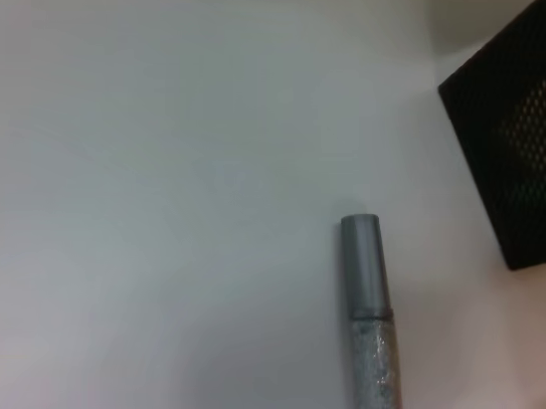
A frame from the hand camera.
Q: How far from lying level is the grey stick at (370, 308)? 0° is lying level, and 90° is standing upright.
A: 1 degree
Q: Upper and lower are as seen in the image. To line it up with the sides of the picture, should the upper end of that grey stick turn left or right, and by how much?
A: Turn it right by 6 degrees
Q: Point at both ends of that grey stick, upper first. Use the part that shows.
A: (360, 215) and (380, 408)
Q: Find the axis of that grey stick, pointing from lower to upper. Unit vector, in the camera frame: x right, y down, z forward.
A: (-0.05, -0.97, 0.25)
